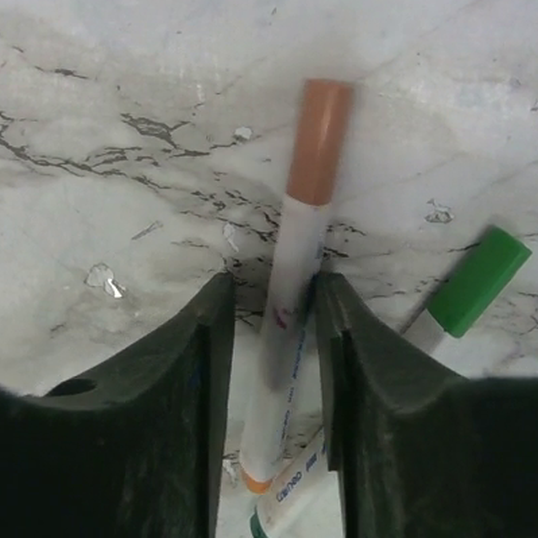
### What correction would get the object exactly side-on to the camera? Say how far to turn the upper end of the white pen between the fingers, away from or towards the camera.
turn it 24 degrees away from the camera

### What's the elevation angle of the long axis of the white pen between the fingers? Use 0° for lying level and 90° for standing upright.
1 degree

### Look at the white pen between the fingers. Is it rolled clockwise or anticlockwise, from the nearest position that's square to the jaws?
clockwise

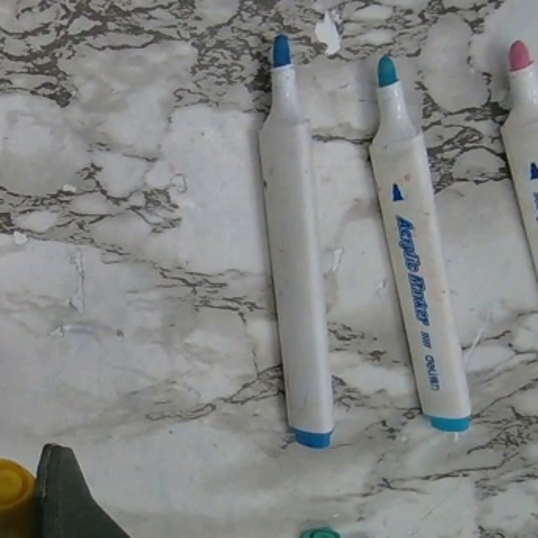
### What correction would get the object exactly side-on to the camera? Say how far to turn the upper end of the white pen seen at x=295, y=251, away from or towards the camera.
turn it 14 degrees away from the camera

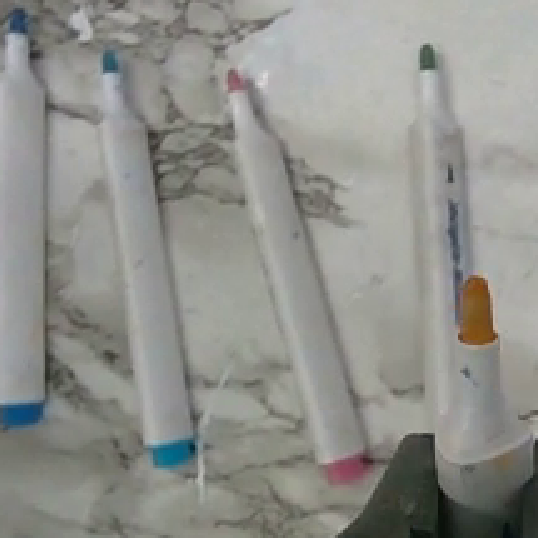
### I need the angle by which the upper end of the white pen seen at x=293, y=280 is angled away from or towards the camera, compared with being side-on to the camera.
3 degrees away

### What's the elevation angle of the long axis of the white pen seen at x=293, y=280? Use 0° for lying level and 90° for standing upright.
1 degree

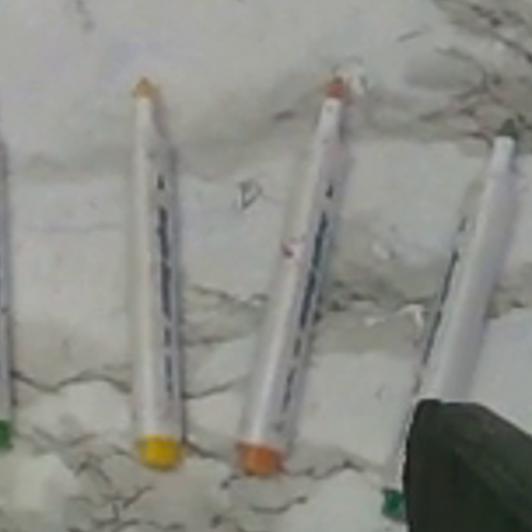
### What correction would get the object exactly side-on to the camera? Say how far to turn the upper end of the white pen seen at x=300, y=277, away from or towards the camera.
turn it 15 degrees towards the camera

